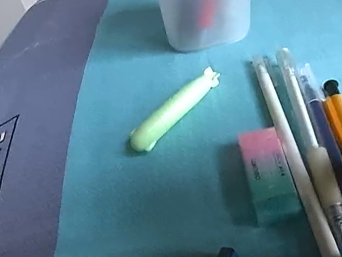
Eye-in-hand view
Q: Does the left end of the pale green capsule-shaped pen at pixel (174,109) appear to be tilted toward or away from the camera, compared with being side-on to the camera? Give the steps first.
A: Ends: left (132,149); right (218,72)
Axis, right to left (right, down, forward): x=-0.68, y=0.64, z=-0.36
Result: toward
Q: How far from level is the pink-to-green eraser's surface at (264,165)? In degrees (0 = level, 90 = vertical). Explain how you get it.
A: Normal (right, down, forward): x=-0.29, y=-0.66, z=-0.69
Up: x=-0.26, y=-0.64, z=-0.73
Result: 3°
